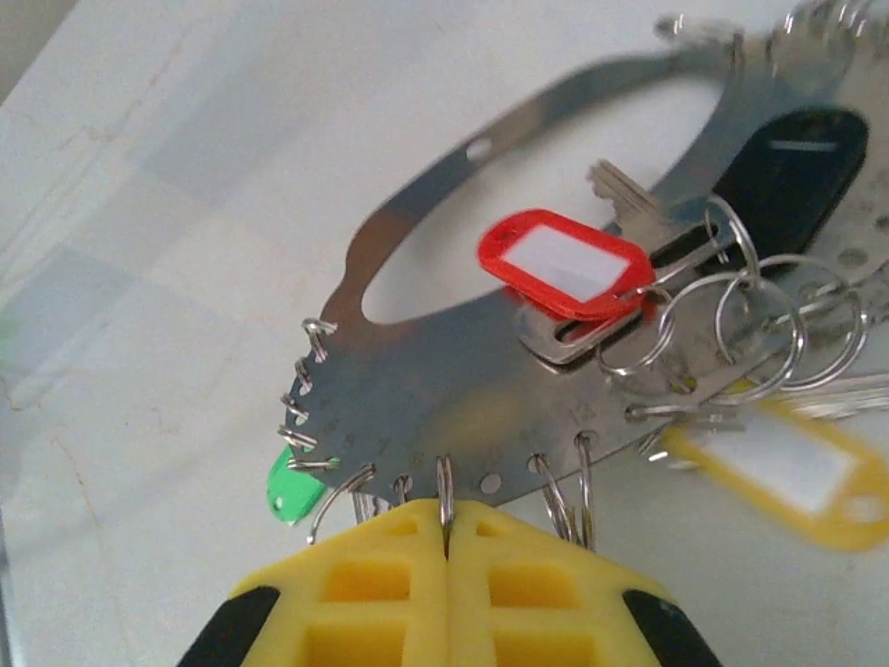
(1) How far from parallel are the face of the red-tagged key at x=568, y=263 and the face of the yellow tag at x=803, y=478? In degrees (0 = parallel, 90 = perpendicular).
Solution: 22°
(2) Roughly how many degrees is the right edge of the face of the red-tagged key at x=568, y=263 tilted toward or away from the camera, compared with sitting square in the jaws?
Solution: 25° toward
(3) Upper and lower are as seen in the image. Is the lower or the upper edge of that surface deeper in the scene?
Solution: Upper
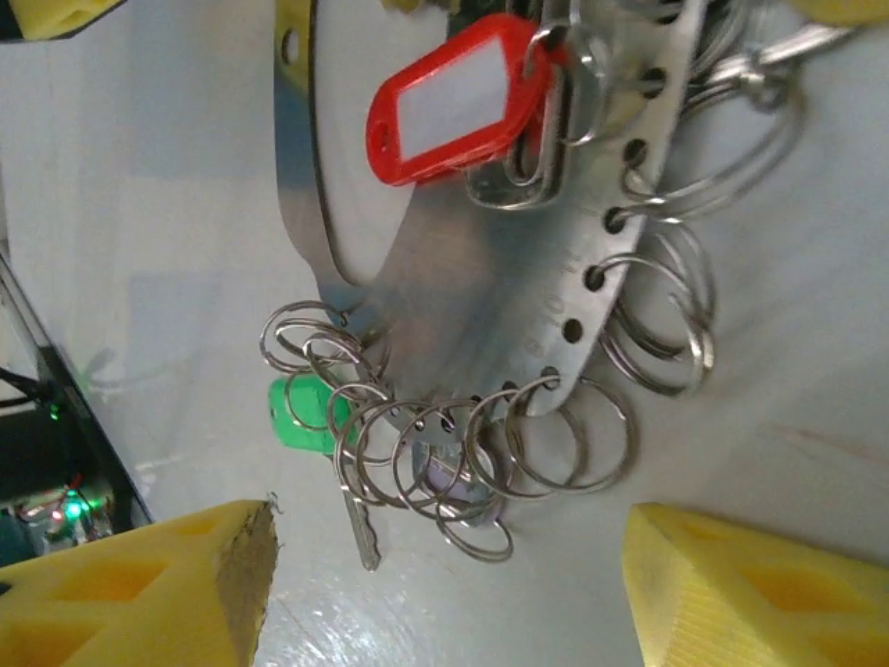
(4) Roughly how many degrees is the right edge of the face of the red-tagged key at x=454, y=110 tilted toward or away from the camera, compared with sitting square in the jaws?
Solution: 47° toward
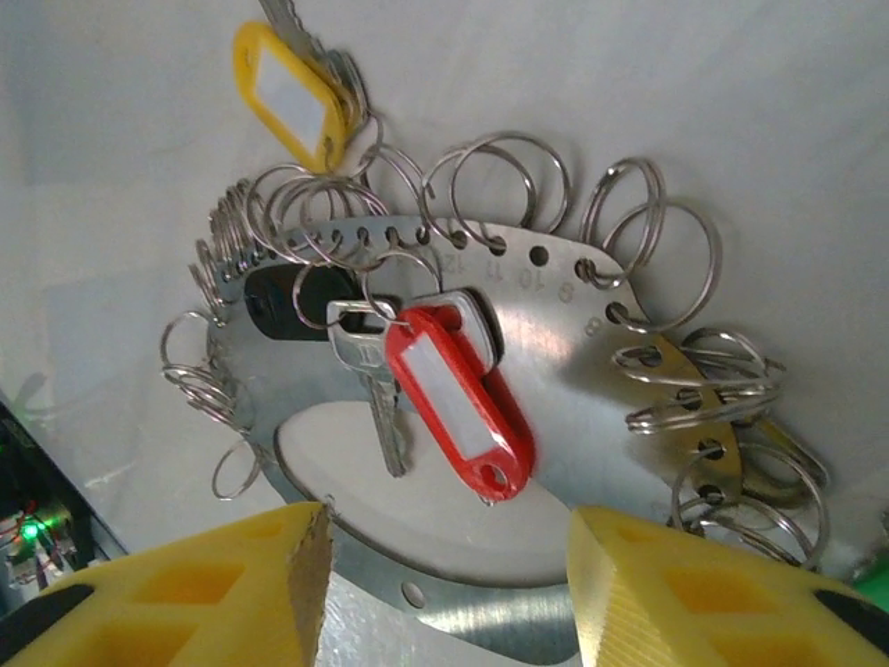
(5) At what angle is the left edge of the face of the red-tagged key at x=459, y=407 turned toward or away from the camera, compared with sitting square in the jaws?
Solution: 36° away
